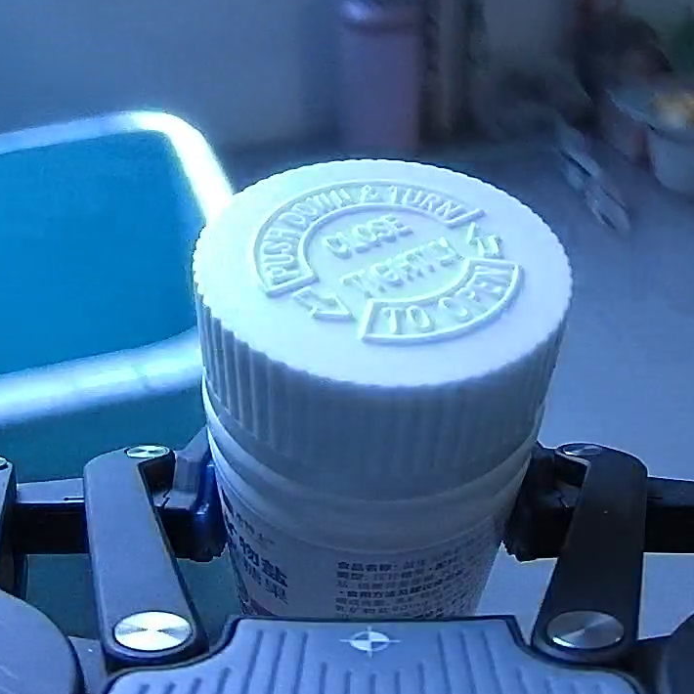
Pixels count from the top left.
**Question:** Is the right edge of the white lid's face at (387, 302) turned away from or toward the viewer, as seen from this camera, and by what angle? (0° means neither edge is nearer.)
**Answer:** away from the viewer by 4°

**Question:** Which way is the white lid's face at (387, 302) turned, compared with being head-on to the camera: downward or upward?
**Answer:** upward

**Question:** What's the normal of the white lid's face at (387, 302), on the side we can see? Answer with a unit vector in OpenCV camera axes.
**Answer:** [0.01, -0.61, -0.79]

